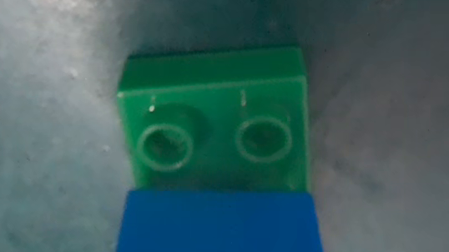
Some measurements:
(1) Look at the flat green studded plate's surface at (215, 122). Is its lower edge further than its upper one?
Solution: Yes.
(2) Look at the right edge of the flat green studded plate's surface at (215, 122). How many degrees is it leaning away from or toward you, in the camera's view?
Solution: 2° toward me.
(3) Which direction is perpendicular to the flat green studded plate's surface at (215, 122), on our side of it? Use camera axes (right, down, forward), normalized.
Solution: x=-0.01, y=0.51, z=-0.86
